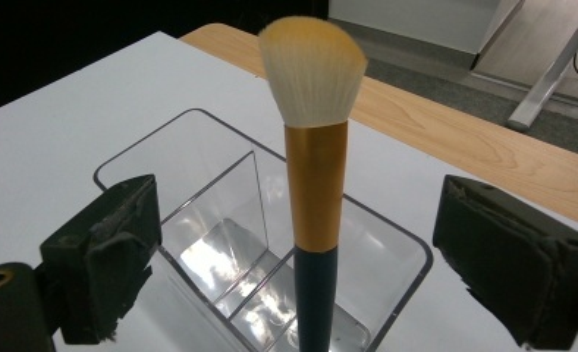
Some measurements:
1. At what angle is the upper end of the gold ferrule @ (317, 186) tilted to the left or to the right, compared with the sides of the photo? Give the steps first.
Ends: upper (318, 122); lower (316, 251)
Result: right by 1 degree
